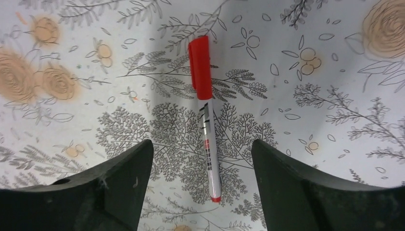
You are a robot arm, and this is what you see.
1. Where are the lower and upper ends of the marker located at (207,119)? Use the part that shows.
(216,202) and (197,36)
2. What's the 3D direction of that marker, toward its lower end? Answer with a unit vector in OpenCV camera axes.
(0.11, 0.89, 0.44)
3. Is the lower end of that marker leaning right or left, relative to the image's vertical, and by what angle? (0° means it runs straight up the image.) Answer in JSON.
{"direction": "right", "degrees": 7}
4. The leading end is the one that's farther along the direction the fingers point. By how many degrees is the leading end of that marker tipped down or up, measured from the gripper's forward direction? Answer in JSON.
{"direction": "up", "degrees": 67}
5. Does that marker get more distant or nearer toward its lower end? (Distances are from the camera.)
more distant
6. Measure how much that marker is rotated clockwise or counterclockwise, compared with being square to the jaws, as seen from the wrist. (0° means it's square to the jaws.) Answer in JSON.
{"direction": "counterclockwise", "degrees": 6}
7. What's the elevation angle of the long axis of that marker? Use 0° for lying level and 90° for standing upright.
2 degrees
